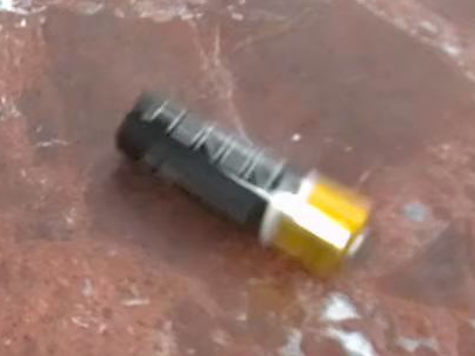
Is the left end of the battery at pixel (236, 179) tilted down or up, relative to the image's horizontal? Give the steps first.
Ends: left (125, 115); right (359, 249)
Result: up
